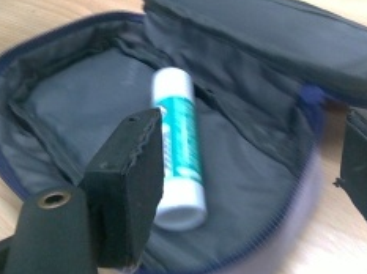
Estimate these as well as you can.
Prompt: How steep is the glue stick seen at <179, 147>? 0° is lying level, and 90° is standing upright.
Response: 1 degree

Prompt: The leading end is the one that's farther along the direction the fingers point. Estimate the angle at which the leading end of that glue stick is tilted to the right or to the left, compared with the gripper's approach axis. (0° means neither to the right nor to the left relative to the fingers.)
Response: 10 degrees to the left

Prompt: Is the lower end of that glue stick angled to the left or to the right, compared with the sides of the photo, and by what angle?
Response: 5 degrees to the right

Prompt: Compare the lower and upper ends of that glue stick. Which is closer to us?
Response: the lower end

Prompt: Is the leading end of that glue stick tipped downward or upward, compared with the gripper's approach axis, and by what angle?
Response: 31 degrees upward

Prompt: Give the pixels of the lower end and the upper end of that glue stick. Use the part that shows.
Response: <187, 229> and <172, 67>

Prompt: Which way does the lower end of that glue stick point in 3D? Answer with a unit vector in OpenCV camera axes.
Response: (0.08, 0.78, -0.61)

